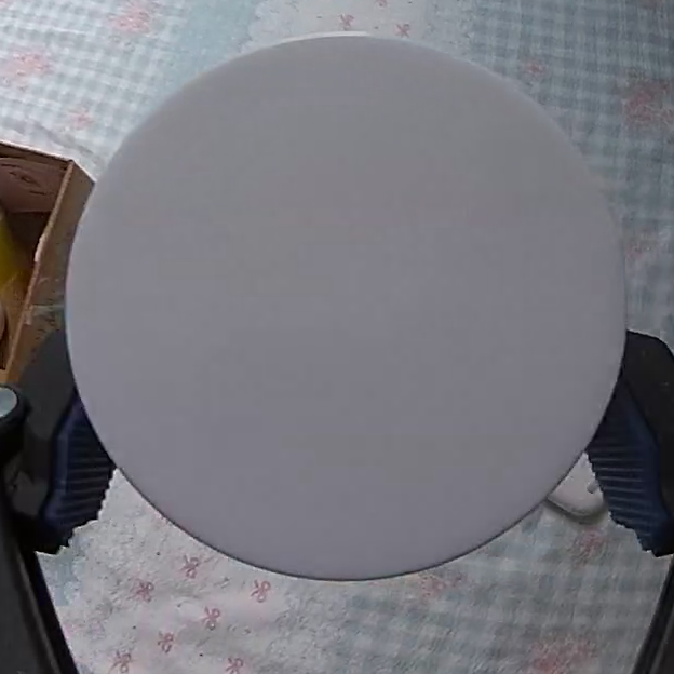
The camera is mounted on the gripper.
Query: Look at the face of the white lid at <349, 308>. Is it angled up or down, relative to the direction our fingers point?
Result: Up
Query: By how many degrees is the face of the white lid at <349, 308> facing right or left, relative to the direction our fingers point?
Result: 8 degrees left
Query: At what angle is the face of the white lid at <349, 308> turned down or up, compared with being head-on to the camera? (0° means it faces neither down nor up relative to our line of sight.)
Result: 5 degrees up
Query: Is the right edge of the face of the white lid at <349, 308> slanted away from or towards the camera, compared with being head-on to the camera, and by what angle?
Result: 6 degrees towards
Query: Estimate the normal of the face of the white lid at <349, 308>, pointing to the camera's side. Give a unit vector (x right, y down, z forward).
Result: [-0.13, -0.05, -0.99]
